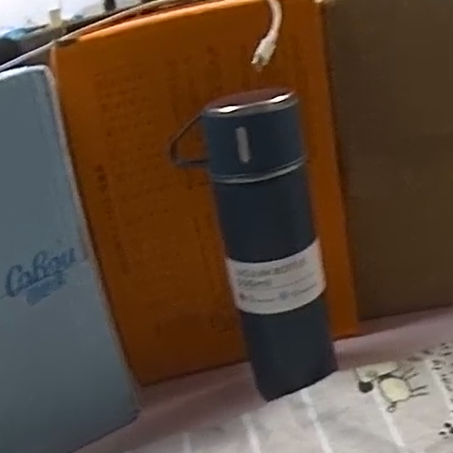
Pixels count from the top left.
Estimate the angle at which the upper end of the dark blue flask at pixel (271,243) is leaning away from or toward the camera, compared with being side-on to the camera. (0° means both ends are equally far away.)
Toward the camera by 22°.
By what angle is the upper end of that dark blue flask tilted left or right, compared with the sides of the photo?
Left by 9°.
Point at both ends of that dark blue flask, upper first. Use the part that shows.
(250,92) and (298,394)
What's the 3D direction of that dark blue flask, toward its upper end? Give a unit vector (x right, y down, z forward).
[-0.19, -0.93, -0.33]
